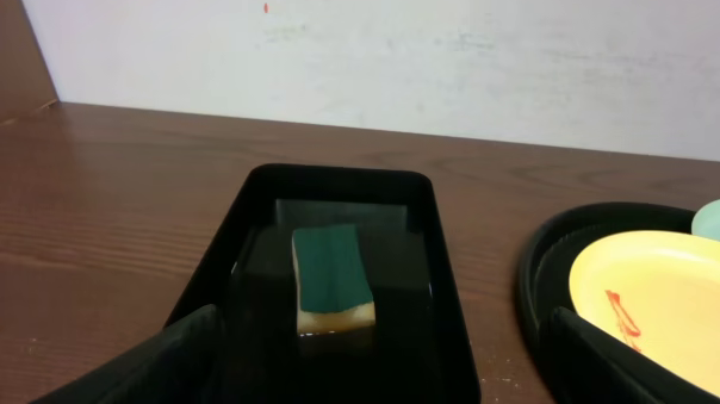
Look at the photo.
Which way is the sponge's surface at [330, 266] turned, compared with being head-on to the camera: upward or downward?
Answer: upward
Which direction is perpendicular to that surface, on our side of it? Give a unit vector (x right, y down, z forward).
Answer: x=0.02, y=-0.81, z=-0.59
